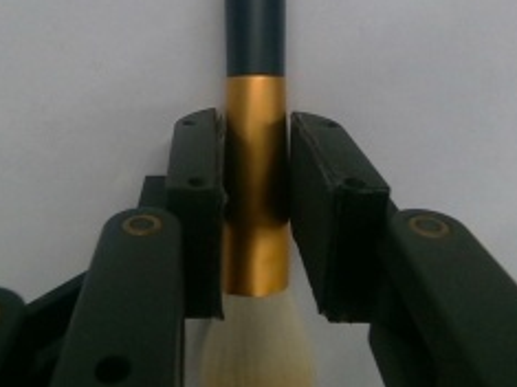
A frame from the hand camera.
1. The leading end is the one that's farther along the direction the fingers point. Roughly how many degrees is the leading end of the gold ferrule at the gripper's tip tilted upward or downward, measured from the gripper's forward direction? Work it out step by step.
Ends: upper 256,75; lower 255,296
Axis, lower to upper (right, down, forward): (0.01, -0.99, -0.13)
Fingers: (-0.10, -0.39, 0.92)
Result: 75 degrees up.
